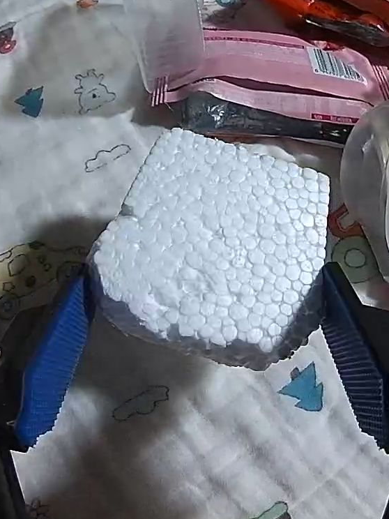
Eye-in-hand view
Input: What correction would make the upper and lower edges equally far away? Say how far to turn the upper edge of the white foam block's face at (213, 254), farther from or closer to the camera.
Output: Turn it closer to the camera by 25 deg.
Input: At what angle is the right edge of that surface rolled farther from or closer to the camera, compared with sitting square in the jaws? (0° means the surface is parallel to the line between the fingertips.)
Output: Farther from the camera by 4 deg.
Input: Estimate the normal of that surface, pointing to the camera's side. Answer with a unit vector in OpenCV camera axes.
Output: [0.07, -0.41, -0.91]
